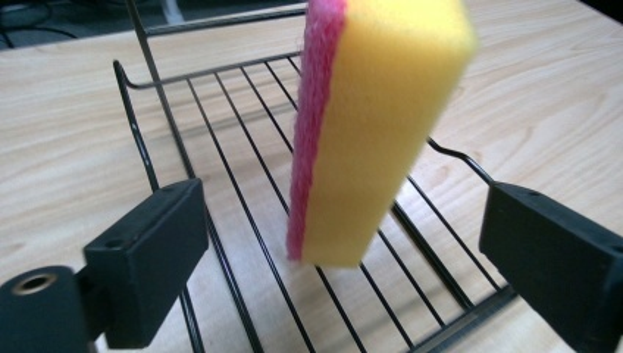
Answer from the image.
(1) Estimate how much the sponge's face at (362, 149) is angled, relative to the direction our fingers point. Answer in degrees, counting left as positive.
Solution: 9
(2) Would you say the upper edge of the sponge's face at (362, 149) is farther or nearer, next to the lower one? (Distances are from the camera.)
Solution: Nearer
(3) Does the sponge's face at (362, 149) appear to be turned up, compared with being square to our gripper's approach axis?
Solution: Nope
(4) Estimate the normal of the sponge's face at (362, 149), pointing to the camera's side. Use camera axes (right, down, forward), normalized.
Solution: (-0.12, 0.79, -0.60)
